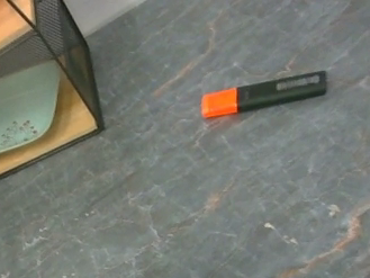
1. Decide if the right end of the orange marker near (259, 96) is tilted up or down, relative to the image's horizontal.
Up
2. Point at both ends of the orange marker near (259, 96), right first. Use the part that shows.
(326, 82) and (201, 107)
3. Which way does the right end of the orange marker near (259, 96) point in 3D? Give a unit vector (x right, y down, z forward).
[0.97, -0.11, -0.21]
